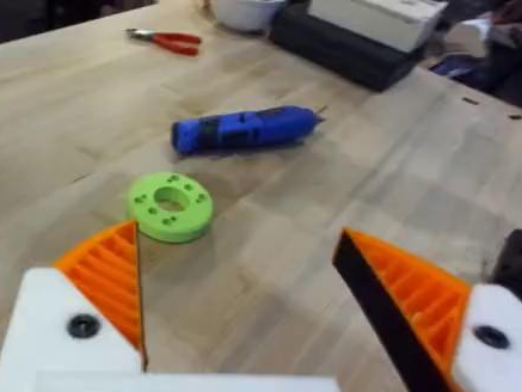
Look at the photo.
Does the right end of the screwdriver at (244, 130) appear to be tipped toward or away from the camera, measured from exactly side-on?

away

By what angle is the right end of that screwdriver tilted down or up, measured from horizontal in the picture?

7 degrees up

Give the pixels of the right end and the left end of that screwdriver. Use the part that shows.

(323, 120) and (172, 140)

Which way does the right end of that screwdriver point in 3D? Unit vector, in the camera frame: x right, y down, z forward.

x=0.84, y=-0.15, z=0.52

